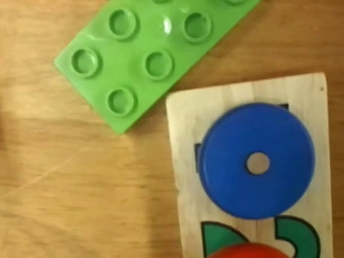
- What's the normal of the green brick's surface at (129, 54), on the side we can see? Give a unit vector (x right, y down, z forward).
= (0.00, 0.06, -1.00)
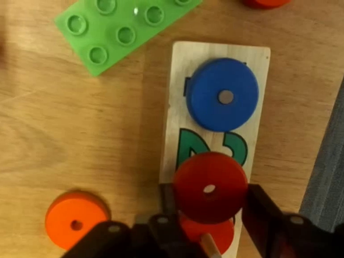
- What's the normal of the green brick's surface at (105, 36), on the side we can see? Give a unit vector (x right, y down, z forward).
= (0.18, 0.25, -0.95)
